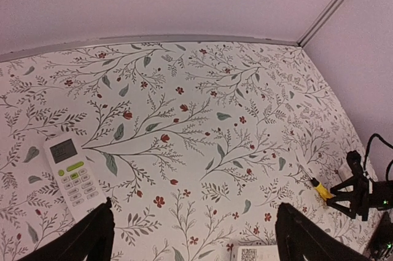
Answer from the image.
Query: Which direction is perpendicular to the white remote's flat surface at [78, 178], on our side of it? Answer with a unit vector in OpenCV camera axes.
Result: [0.36, -0.43, -0.83]
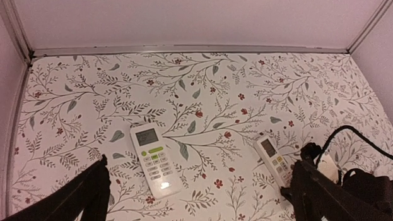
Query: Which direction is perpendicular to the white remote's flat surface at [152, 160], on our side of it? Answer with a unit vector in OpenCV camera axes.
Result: [0.21, -0.47, -0.86]
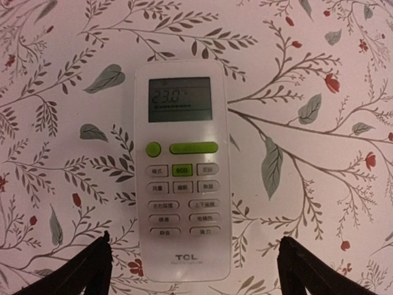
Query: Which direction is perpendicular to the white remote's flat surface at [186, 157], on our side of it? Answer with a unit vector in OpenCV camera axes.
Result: [0.04, -0.07, -1.00]
